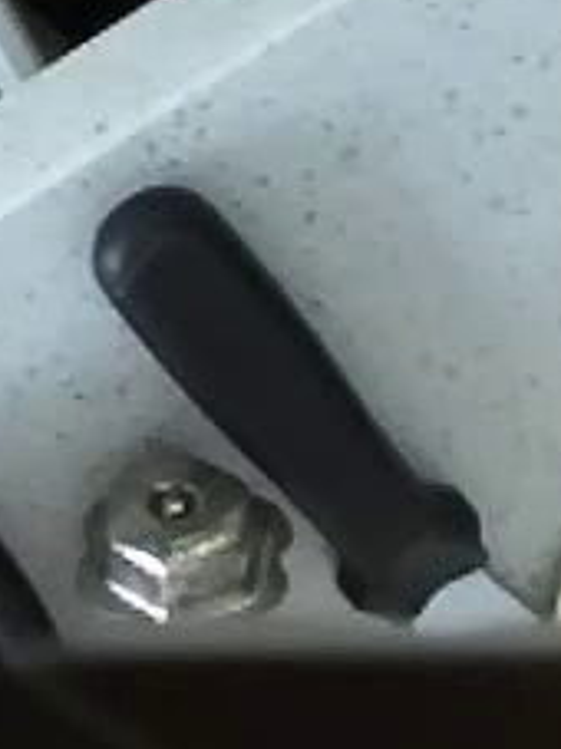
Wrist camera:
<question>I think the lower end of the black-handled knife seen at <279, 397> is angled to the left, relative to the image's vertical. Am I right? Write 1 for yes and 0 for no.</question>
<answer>0</answer>
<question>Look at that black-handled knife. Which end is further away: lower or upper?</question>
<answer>lower</answer>
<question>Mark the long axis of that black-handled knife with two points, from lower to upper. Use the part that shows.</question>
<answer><447, 602> and <122, 204></answer>
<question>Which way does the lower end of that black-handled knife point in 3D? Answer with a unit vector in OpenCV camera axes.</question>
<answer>(0.47, 0.60, 0.65)</answer>
